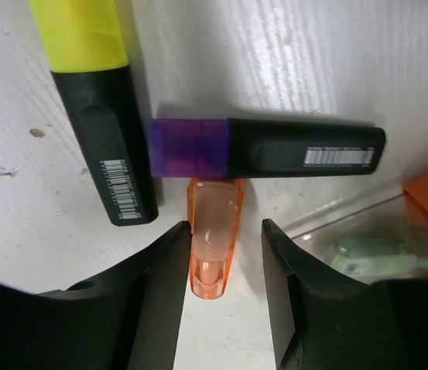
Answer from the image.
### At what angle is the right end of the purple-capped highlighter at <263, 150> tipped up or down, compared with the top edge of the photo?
down by 1 deg

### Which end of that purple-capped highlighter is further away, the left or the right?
right

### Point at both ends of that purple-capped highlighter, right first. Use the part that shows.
<384, 152> and <149, 148>

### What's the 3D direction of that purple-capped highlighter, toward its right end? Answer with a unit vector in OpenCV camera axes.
x=1.00, y=0.00, z=0.09

